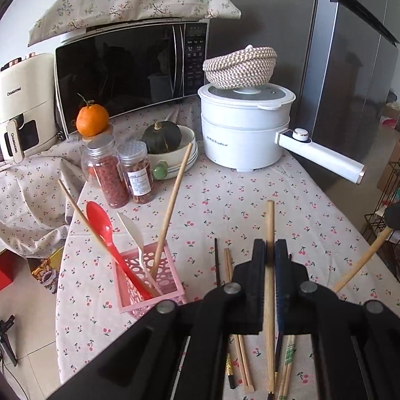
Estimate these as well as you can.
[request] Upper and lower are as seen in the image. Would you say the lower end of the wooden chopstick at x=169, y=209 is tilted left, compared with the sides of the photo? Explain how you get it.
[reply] Ends: lower x=154, y=277; upper x=191, y=143
Result: yes
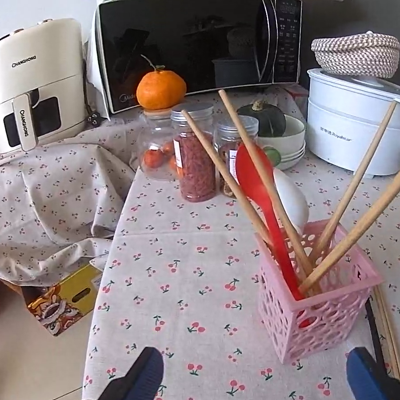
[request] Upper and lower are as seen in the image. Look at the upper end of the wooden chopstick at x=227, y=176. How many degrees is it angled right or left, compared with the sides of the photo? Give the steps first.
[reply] Ends: upper x=182, y=110; lower x=271, y=244
Result: 33° left
